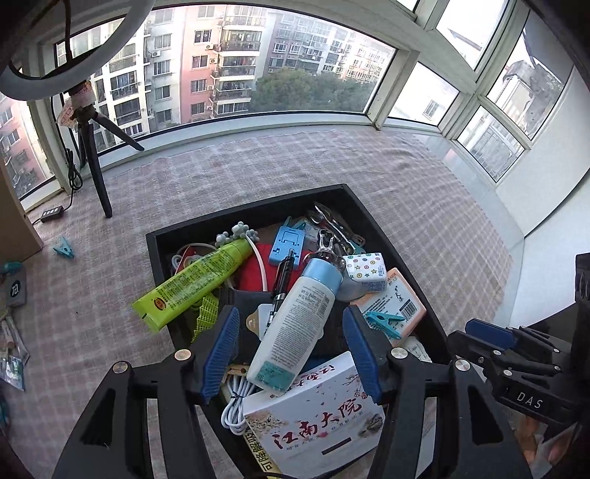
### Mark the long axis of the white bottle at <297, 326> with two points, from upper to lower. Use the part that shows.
<327, 262> and <264, 389>

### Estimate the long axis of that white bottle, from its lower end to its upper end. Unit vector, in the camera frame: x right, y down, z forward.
x=0.42, y=-0.69, z=0.59

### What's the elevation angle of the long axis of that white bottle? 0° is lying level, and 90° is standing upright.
0 degrees

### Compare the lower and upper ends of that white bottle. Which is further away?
upper

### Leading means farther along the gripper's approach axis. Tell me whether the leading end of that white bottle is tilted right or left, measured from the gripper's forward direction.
right

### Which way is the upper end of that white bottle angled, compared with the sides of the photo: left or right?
right

